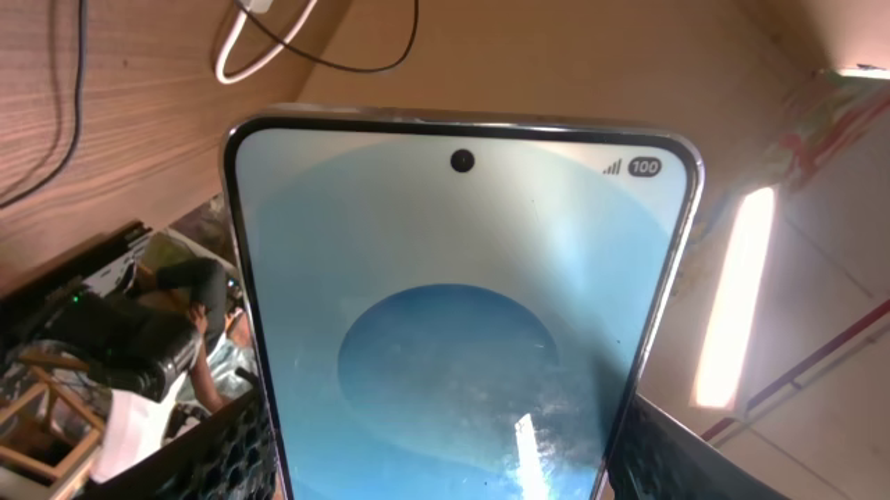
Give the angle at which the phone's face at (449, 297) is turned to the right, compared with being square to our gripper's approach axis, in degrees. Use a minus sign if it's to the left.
-1
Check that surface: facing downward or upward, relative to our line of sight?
Down.
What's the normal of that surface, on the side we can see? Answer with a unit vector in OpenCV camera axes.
[-0.02, 0.40, -0.92]
